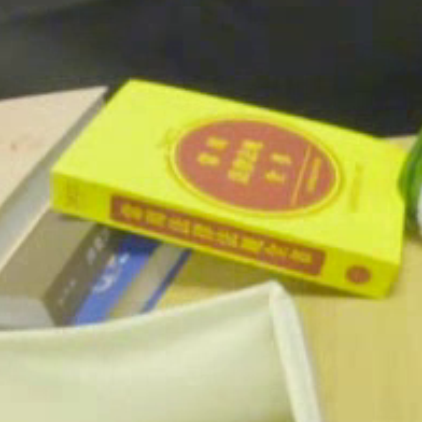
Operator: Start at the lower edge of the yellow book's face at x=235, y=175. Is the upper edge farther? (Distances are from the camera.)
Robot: Yes.
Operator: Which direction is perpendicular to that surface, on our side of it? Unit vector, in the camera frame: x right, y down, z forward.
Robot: [0.13, -0.74, -0.66]
